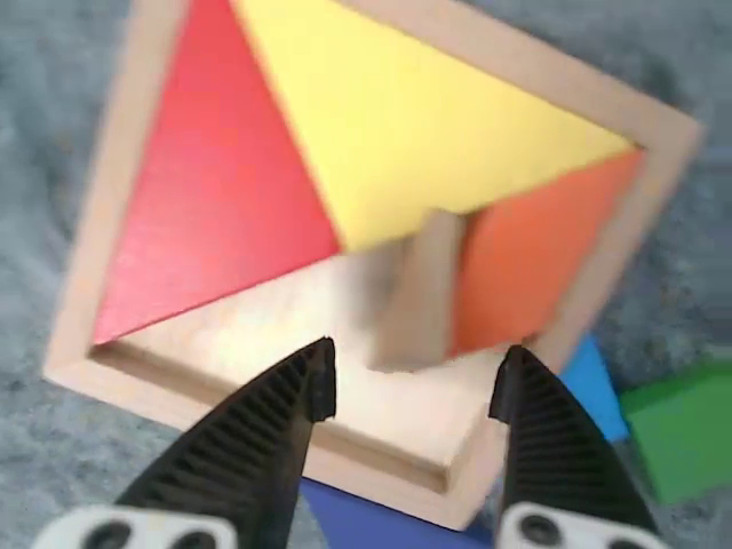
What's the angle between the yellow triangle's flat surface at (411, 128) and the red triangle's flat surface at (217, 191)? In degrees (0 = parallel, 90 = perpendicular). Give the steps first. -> Normal (right, down, forward): [-0.01, 0.32, -0.95]
Other normal: [-0.02, 0.30, -0.95]
Result: 1°
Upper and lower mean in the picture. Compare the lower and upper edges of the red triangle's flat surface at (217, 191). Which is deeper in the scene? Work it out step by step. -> Normal (right, down, forward): [-0.02, 0.30, -0.95]
Result: lower
